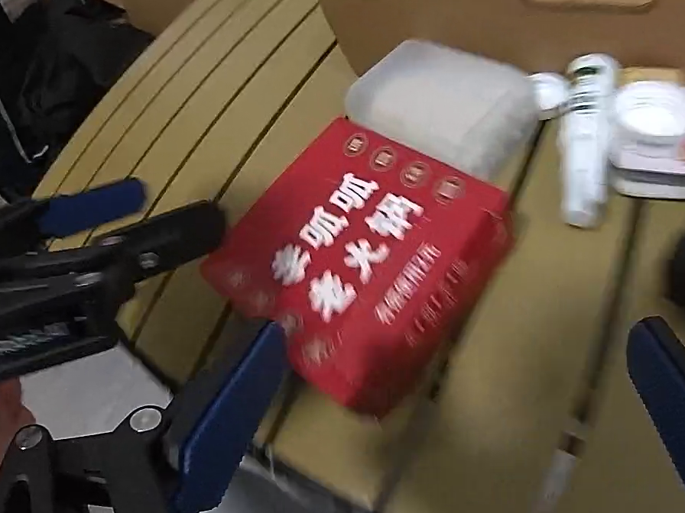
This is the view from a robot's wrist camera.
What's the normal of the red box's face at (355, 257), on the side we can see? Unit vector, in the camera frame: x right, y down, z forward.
[-0.39, -0.47, -0.79]
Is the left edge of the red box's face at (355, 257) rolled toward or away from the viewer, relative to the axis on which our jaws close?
Away.
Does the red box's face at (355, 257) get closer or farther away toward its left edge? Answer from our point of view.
Farther away.
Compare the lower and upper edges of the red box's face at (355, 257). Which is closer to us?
Lower.
